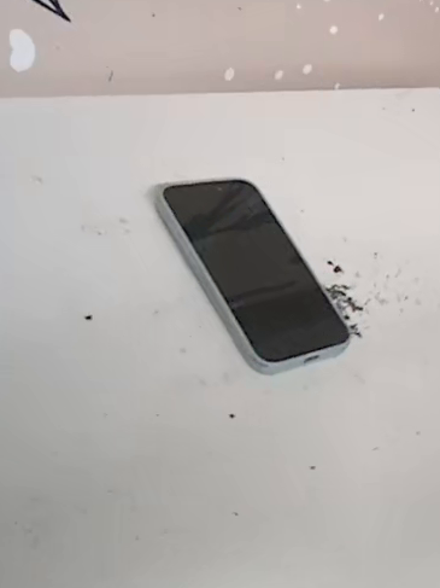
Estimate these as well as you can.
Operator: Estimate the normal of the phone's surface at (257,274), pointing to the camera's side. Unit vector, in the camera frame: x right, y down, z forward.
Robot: (0.27, -0.66, -0.71)
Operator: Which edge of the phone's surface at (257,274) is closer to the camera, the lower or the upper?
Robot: lower
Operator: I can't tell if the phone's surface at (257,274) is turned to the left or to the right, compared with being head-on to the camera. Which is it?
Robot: right
